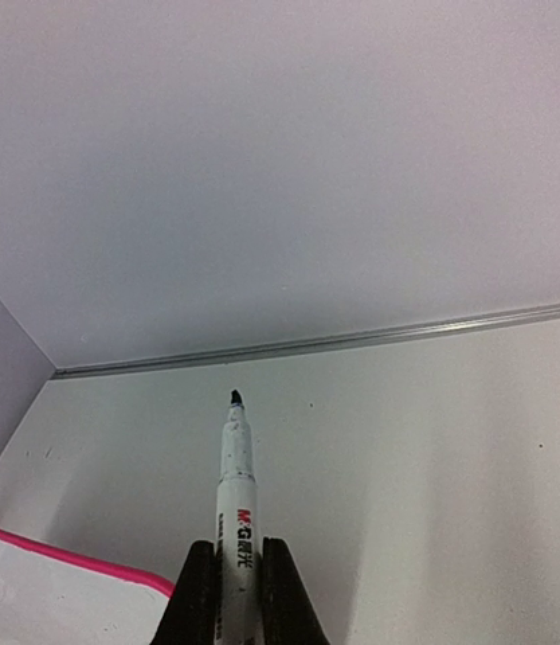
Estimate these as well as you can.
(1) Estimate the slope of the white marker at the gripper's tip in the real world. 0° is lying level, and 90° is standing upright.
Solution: 11 degrees
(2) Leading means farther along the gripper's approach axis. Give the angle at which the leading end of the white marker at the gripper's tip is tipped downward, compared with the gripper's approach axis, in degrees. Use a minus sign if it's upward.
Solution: 1
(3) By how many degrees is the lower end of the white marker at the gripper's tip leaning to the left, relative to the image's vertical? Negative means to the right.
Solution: 1
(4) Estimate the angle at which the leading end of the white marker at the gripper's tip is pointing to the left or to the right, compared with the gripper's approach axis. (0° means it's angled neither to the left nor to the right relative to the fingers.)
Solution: 0 degrees
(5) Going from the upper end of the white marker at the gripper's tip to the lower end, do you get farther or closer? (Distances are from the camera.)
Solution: Closer
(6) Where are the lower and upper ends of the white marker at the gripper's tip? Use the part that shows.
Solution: 236,644 and 239,391
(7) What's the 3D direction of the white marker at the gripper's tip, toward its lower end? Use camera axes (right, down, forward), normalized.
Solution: (0.07, 0.42, -0.90)
